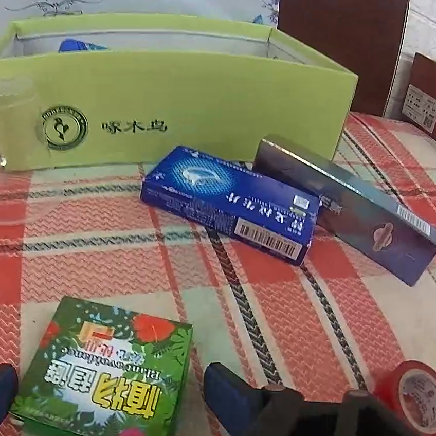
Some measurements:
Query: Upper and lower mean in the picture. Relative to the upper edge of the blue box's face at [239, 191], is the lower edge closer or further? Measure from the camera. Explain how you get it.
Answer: Normal (right, down, forward): x=0.21, y=-0.76, z=-0.62
Result: closer
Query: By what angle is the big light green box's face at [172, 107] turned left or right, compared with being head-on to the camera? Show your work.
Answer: Normal (right, down, forward): x=0.30, y=0.65, z=-0.70
Result: 15° right
